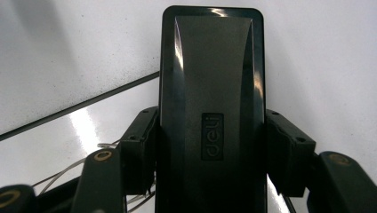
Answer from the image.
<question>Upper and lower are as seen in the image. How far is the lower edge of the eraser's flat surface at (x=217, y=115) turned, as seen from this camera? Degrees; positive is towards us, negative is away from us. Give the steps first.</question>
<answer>Normal (right, down, forward): (0.01, -0.09, -1.00)
Result: 2</answer>
